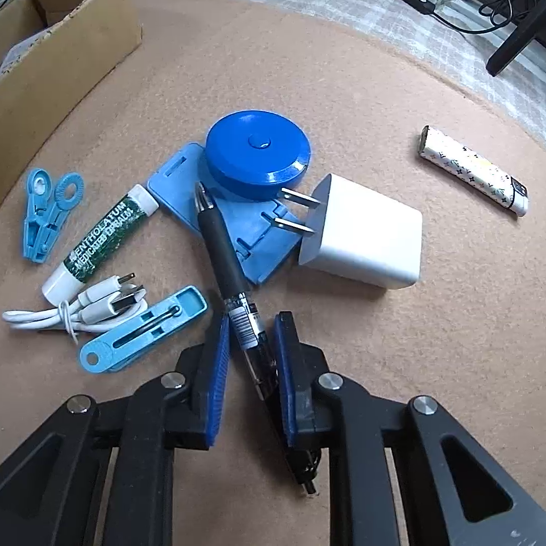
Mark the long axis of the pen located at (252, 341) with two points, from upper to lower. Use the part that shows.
(197, 181) and (312, 495)
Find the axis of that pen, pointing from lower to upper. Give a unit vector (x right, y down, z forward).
x=-0.35, y=-0.93, z=0.15
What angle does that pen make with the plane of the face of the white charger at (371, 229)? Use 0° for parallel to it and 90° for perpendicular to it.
5 deg
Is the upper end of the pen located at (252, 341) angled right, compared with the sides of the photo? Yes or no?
no
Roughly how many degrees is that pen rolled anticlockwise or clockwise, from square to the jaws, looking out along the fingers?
anticlockwise by 23 deg
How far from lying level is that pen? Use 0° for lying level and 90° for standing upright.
3 deg
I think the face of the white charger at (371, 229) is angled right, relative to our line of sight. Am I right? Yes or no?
yes
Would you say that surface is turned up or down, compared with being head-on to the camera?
up
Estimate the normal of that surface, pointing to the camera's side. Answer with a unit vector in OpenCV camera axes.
x=0.27, y=-0.15, z=-0.95
